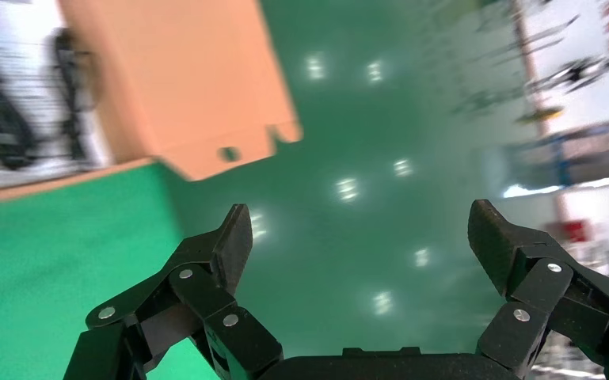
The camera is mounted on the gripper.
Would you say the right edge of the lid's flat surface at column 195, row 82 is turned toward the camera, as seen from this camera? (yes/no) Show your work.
Normal (right, down, forward): (0.67, -0.08, -0.74)
Result: No.
